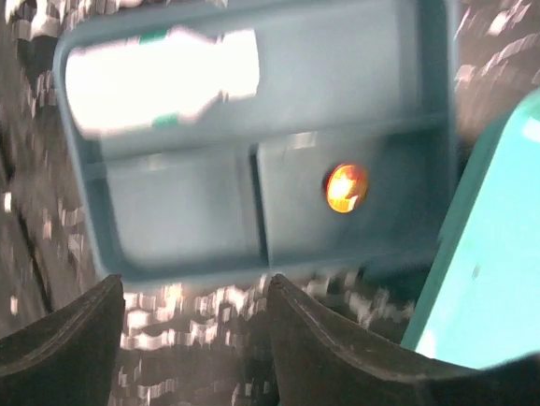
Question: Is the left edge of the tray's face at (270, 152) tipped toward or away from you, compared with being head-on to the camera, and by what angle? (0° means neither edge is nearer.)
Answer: Toward me by 5 degrees.

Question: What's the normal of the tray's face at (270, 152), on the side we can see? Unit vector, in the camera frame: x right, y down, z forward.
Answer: x=0.09, y=0.19, z=-0.98

